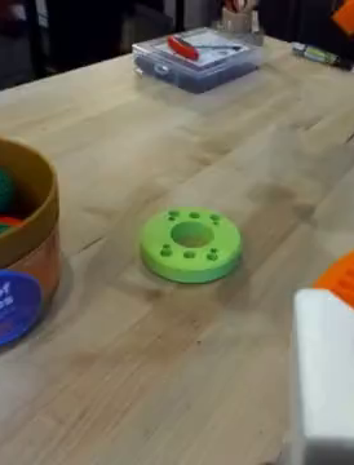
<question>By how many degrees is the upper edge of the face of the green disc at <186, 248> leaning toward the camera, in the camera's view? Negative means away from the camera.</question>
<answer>-50</answer>
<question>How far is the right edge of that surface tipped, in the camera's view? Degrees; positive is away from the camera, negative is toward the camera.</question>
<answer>2</answer>
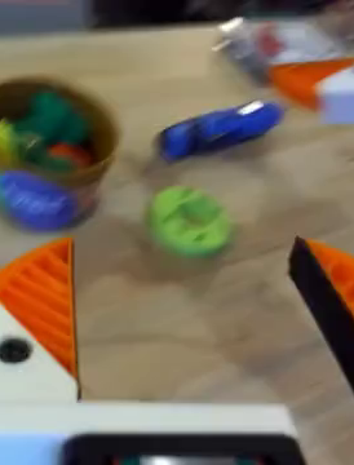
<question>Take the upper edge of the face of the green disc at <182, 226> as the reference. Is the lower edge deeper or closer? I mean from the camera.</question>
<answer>Closer.</answer>
